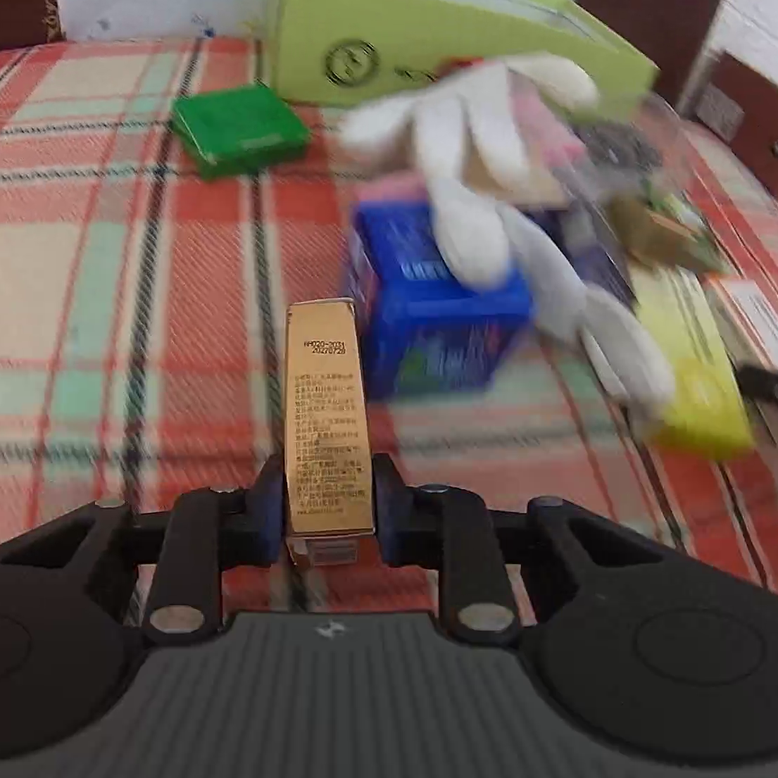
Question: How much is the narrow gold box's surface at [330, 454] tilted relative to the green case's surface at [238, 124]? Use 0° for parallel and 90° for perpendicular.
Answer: 13°.

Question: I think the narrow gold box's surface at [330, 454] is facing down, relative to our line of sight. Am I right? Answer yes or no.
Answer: No.

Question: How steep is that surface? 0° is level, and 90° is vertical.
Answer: 12°.

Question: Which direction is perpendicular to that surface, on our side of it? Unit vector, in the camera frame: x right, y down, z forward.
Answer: (0.05, -0.55, -0.83)

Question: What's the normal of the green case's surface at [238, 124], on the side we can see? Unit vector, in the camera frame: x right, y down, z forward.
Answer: (0.26, -0.46, -0.85)

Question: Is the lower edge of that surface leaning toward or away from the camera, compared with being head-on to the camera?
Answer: Toward.

